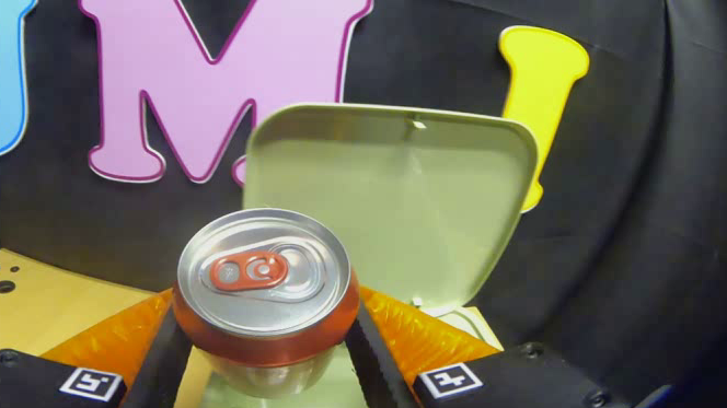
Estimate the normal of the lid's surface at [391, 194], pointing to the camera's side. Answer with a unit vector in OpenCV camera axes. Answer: x=0.13, y=0.51, z=-0.85
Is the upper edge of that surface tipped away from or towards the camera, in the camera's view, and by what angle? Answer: towards the camera by 30°
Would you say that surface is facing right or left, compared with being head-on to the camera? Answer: right
